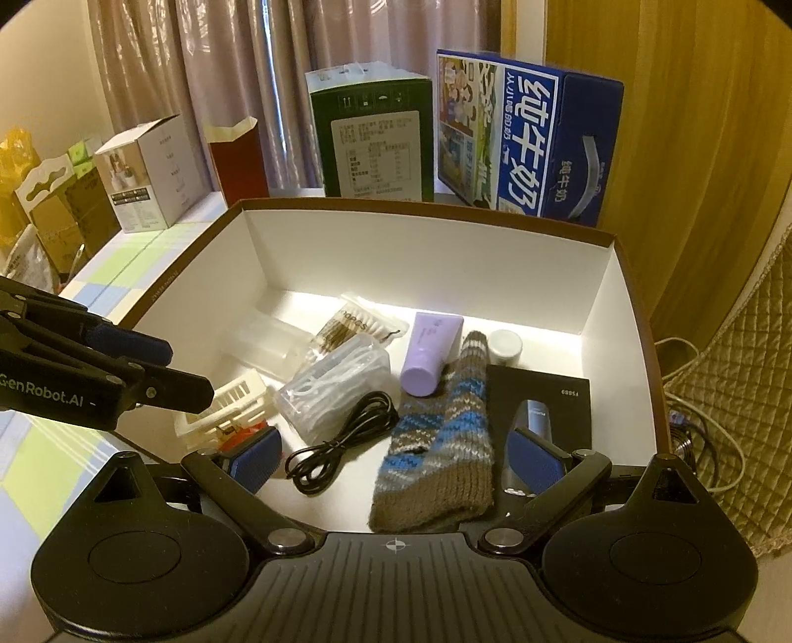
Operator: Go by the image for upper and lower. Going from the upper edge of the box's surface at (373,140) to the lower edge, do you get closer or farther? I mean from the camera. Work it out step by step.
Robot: Normal (right, down, forward): (0.22, 0.68, -0.70)
Result: farther
